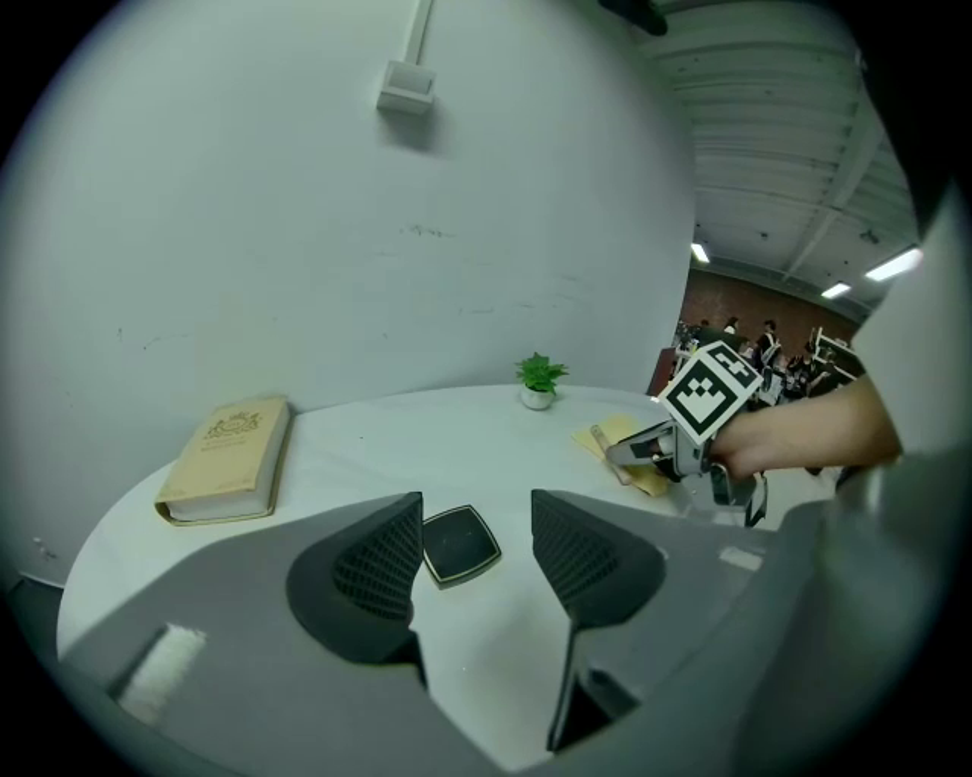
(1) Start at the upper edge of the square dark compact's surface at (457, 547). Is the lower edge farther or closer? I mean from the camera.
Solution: closer
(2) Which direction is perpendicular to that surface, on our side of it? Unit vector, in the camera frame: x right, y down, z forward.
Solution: (0.09, -0.88, -0.47)
